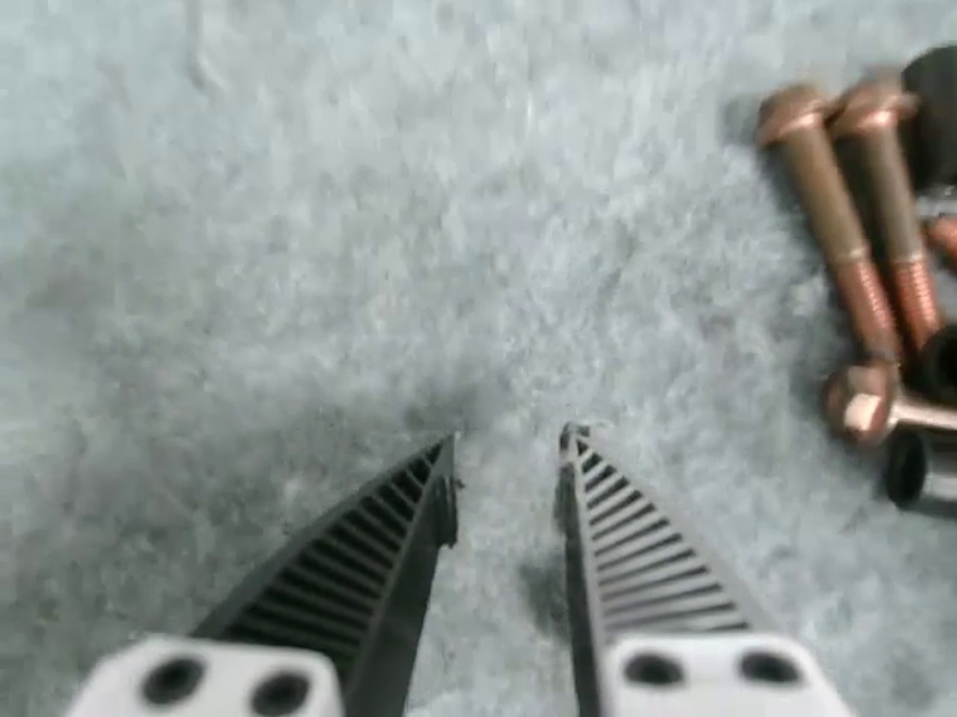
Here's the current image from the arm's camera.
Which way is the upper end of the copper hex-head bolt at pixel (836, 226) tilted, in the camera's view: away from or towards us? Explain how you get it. Ends: upper (783, 89); lower (889, 364)
Axis, lower to upper (right, down, forward): x=-0.23, y=-0.95, z=0.22
Result: away
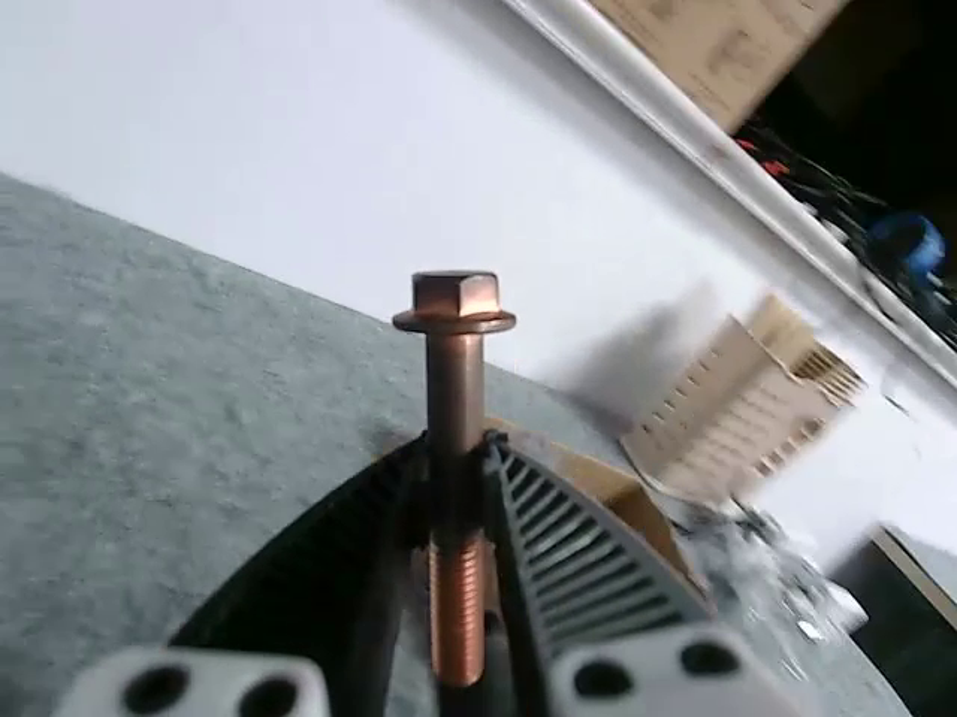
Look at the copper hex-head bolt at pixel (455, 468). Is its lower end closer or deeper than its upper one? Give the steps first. Ends: lower (456, 686); upper (454, 272)
Axis, upper to lower (right, down, forward): x=0.00, y=0.98, z=0.19
Result: deeper
